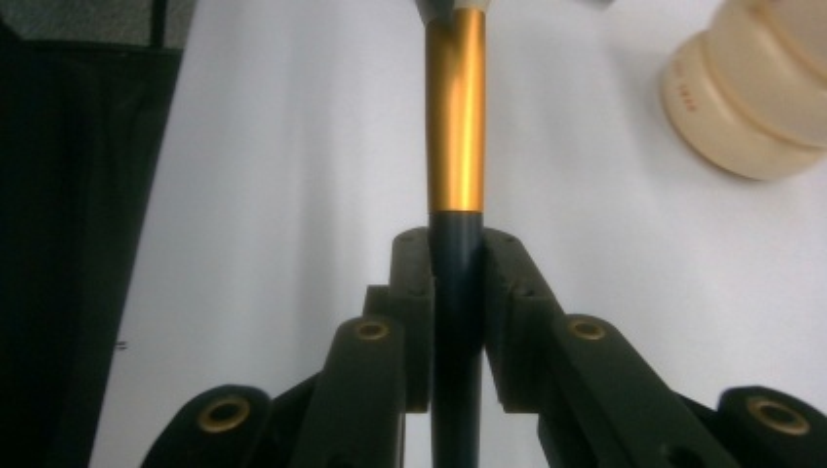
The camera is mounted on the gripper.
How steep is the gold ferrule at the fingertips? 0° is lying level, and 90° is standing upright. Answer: 22 degrees
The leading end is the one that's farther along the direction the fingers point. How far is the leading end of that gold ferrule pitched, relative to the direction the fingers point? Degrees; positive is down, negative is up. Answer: -71
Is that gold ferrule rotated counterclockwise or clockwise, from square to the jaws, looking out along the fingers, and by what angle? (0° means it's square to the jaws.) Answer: 0 degrees
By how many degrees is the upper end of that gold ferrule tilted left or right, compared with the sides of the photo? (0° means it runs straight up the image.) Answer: 1 degree right
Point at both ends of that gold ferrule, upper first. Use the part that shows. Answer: [457, 9] and [455, 211]
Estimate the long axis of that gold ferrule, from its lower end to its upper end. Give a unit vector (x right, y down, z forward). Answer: (0.01, -1.00, 0.02)
